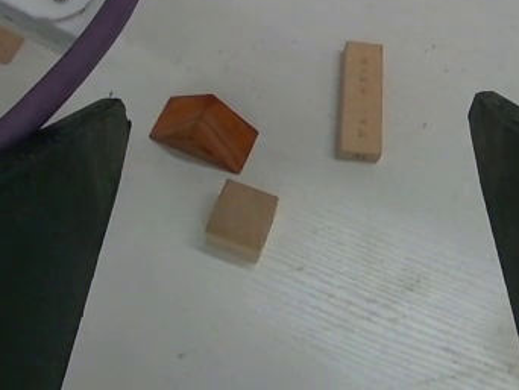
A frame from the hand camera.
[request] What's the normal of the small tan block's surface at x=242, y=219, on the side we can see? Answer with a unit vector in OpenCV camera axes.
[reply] [0.01, -0.26, -0.96]
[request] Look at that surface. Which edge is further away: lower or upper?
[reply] the upper edge
